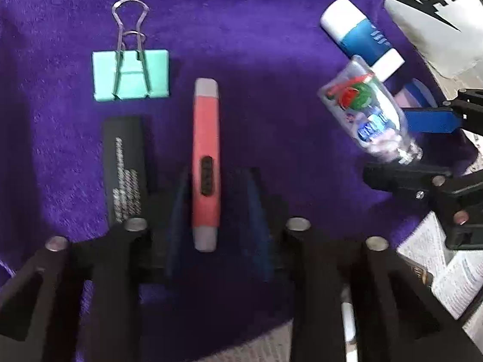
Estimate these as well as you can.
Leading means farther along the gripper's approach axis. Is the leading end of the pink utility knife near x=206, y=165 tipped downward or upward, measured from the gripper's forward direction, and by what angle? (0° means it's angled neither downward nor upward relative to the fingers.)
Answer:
47° up
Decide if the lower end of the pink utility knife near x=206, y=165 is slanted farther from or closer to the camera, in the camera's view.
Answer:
closer
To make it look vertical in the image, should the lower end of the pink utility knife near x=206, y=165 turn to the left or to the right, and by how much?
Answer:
0°
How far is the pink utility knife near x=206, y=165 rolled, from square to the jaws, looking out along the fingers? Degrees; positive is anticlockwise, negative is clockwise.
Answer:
1
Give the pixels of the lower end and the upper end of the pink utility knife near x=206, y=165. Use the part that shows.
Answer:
x=206, y=251 and x=206, y=78
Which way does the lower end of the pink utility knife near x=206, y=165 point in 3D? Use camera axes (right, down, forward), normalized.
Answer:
(0.04, 0.98, -0.20)
